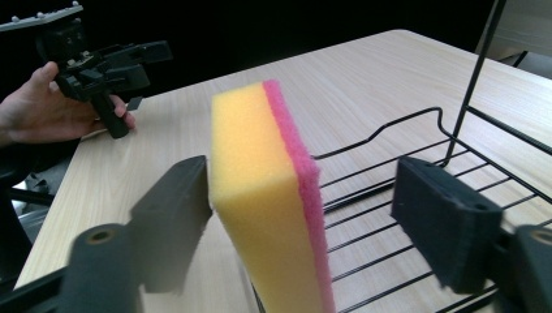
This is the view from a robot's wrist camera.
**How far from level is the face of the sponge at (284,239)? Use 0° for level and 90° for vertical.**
86°

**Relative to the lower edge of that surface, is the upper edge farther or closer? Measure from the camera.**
Closer

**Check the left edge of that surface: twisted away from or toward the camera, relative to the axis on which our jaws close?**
Toward the camera

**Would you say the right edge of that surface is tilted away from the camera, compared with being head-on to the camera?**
Yes

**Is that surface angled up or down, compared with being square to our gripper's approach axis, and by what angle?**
Down by 16°

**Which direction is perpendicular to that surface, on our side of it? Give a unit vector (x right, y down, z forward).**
x=0.16, y=0.55, z=-0.82

